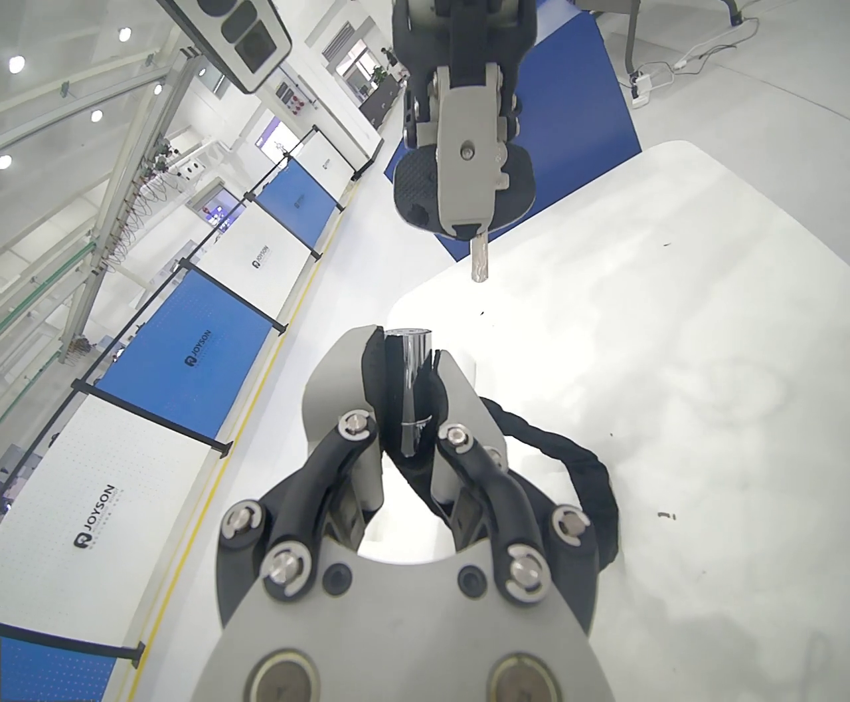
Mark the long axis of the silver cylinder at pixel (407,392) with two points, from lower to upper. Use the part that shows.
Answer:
(403,458) and (410,328)
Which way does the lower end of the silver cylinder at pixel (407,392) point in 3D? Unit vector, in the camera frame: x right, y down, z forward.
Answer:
x=-0.05, y=1.00, z=-0.05
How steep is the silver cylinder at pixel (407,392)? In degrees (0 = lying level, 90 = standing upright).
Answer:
30°.
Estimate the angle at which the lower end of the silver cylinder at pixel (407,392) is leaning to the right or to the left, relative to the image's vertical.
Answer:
Left by 3°.
